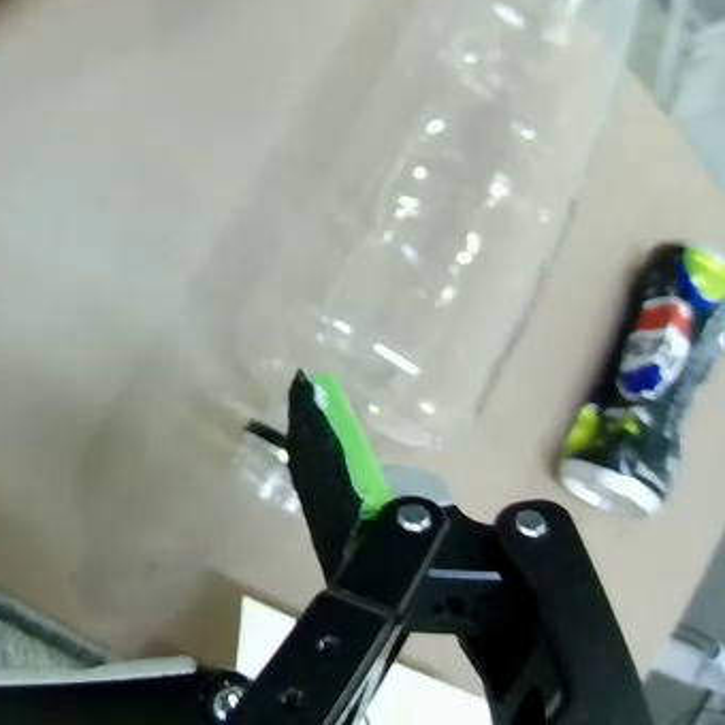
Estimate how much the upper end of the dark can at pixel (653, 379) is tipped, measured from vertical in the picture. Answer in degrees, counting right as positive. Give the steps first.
Ends: upper (700, 248); lower (595, 506)
Result: 22
